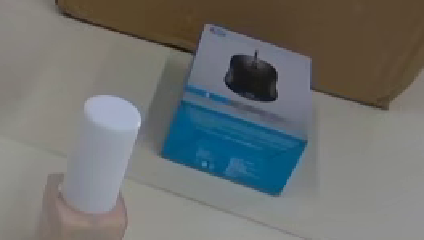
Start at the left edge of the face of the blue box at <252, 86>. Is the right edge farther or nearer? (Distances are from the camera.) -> farther
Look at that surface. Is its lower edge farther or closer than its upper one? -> closer
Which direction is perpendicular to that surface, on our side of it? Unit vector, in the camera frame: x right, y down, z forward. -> (0.36, -0.78, -0.51)
